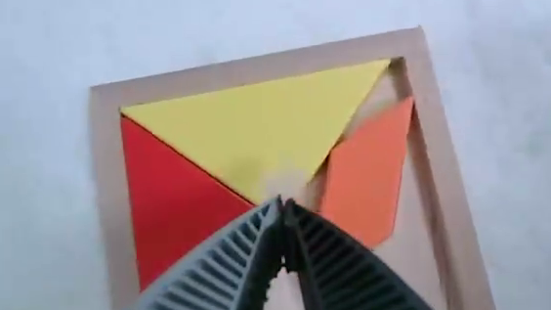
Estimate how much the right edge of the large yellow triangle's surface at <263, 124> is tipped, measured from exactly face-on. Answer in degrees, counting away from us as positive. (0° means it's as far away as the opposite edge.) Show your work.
Normal (right, down, forward): [-0.09, -0.19, -0.98]
Result: -7
